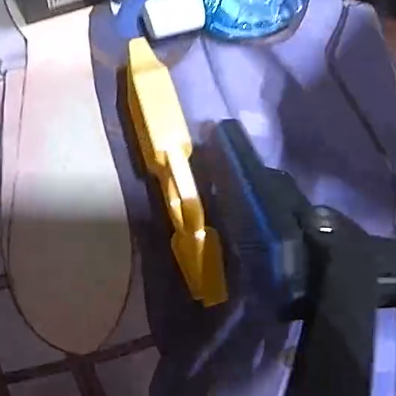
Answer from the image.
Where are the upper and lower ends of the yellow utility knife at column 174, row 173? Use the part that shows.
column 132, row 39 and column 214, row 305

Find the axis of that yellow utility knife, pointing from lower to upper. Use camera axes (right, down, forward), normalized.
[-0.30, -0.95, -0.05]

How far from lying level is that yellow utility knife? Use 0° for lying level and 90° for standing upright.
4°.

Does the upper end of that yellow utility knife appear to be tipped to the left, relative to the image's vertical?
Yes.

